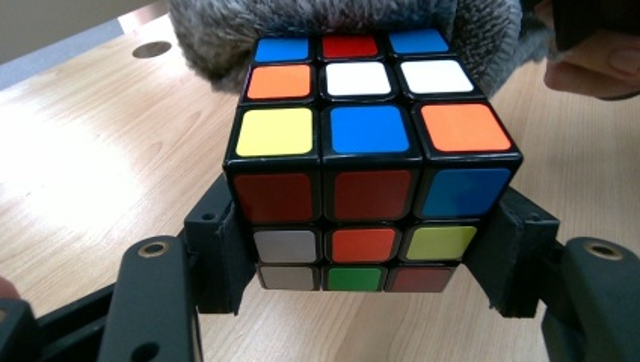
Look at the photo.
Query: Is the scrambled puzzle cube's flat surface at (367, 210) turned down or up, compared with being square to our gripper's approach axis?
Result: Down.
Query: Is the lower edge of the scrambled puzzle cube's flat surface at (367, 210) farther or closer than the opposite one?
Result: Farther.
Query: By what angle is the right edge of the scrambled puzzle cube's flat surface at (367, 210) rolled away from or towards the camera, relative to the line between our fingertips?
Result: 2 deg towards.
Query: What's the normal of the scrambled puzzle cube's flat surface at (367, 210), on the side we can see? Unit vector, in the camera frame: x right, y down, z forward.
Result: x=-0.03, y=0.69, z=-0.72
